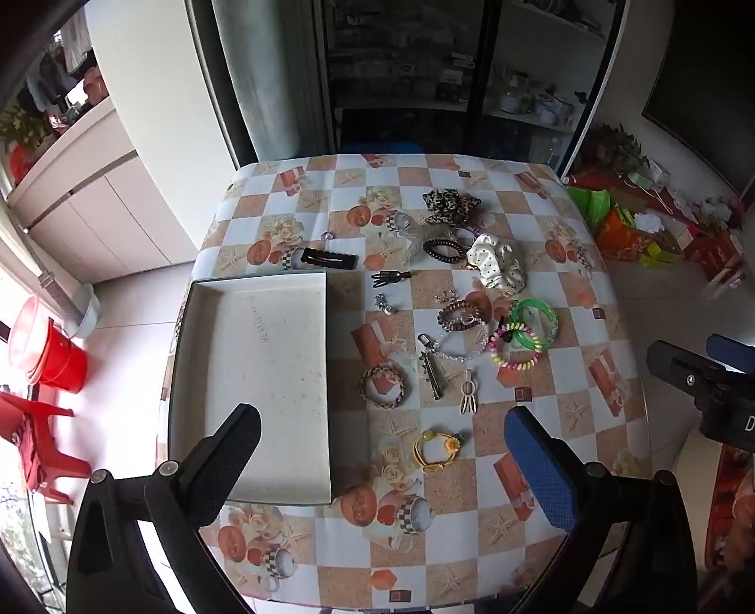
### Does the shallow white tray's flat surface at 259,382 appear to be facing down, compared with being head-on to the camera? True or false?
False

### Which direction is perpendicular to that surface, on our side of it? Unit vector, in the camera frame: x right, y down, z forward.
(0.03, -0.47, -0.88)

